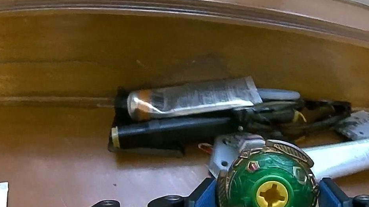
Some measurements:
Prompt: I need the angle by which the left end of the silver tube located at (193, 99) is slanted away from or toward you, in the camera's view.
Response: 7 deg toward

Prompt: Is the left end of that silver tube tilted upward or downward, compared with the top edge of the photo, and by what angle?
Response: 9 deg down

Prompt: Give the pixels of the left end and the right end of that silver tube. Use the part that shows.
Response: (126, 110) and (261, 89)

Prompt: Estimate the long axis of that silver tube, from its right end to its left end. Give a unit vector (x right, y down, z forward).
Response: (-0.98, 0.15, -0.08)

